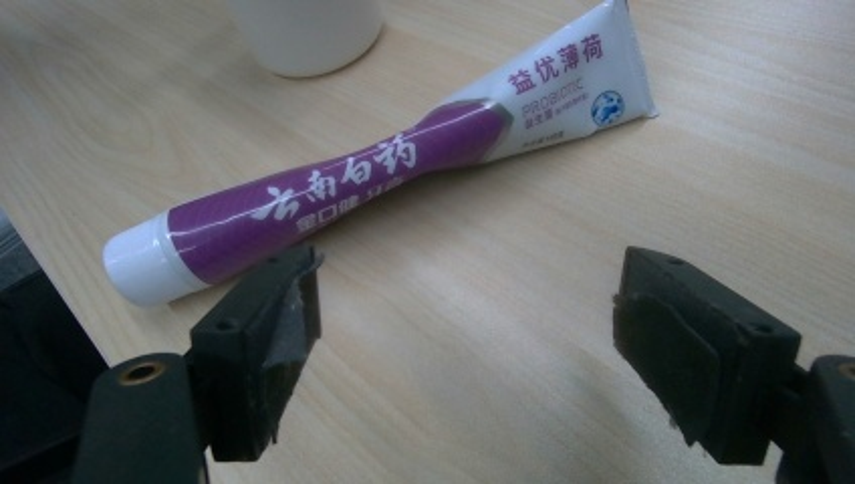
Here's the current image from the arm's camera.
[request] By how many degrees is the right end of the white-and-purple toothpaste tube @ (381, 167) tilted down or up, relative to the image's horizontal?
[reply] Up by 23 degrees
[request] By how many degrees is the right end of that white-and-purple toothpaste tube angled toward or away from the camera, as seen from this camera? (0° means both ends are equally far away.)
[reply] Away by 4 degrees
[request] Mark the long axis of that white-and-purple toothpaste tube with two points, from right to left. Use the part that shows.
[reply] (641, 58) and (112, 281)
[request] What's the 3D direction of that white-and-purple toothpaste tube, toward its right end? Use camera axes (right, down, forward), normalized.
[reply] x=0.91, y=-0.40, z=0.08
